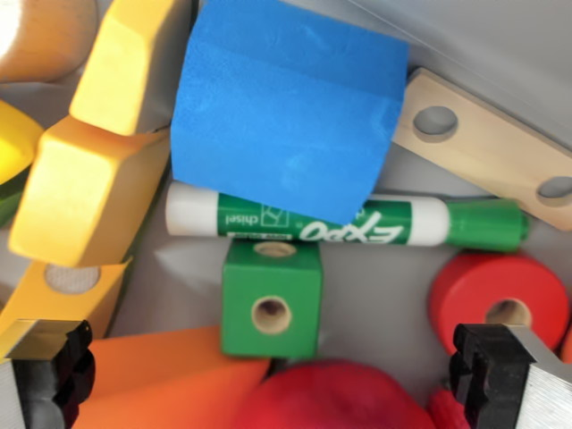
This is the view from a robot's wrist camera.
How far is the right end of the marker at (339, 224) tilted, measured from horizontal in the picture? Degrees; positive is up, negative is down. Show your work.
Ends: right (528, 227); left (166, 221)
Result: -1

